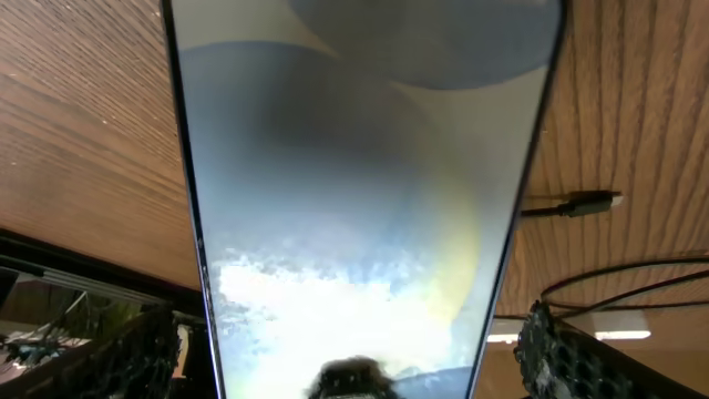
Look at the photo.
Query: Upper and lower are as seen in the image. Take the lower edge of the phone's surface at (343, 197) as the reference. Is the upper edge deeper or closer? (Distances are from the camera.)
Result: Closer
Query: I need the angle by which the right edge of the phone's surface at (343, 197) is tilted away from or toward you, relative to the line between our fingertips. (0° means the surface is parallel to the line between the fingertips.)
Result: Away by 7°
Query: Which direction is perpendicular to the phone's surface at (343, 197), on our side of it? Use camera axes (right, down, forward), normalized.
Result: (0.11, 0.43, -0.89)
